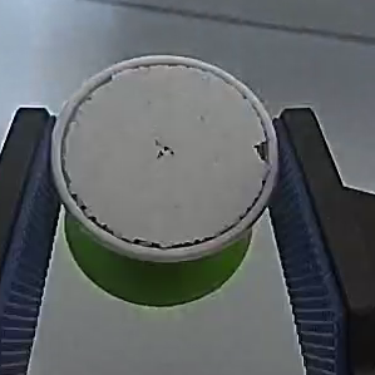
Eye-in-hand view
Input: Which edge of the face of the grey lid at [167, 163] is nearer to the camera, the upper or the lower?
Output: lower
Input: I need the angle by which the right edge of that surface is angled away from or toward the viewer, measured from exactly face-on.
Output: 3° toward
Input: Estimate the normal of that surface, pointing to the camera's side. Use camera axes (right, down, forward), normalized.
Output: (-0.02, -0.38, -0.92)
